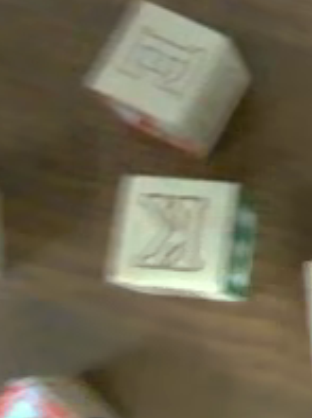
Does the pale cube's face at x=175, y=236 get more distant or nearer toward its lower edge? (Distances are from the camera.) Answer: nearer
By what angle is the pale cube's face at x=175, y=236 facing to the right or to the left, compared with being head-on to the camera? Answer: left by 17 degrees
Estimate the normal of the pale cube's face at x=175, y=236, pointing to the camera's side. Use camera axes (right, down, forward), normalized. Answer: x=-0.30, y=-0.21, z=-0.93
